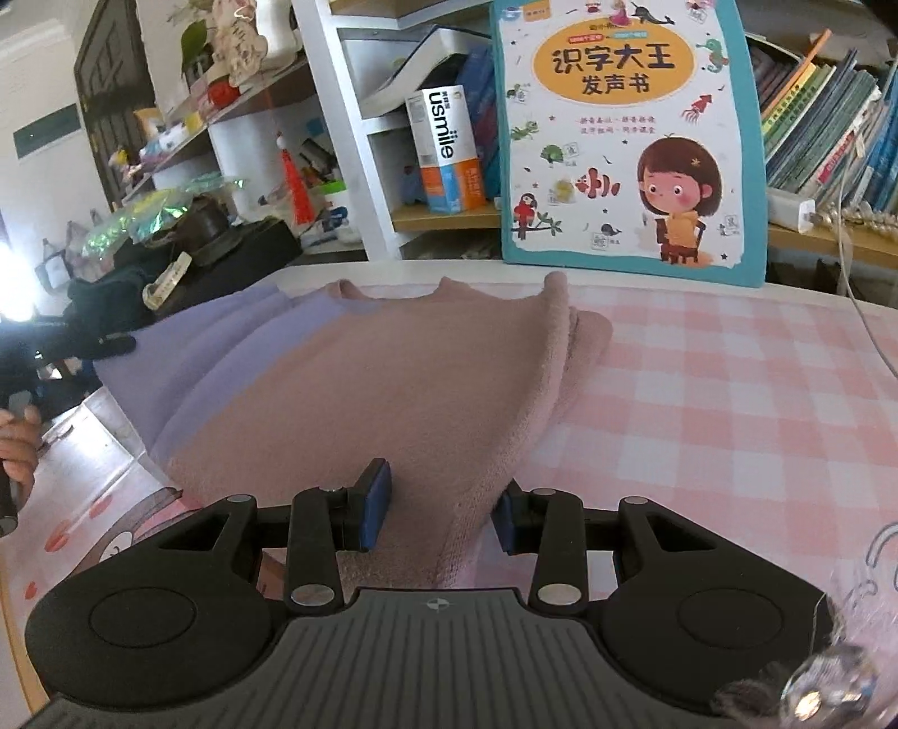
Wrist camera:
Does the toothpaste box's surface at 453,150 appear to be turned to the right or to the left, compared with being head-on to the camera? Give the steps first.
Normal (right, down, forward): [0.52, 0.37, -0.77]
Result: To the right
